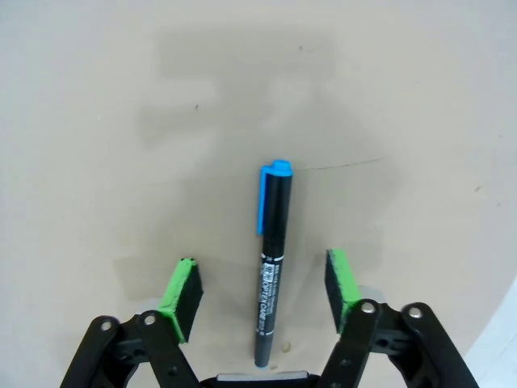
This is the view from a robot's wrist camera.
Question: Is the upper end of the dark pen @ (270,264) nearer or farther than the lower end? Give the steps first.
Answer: Ends: upper (278,160); lower (261,367)
Axis, lower to upper (right, down, forward): x=0.04, y=-0.94, z=-0.35
Result: Nearer.

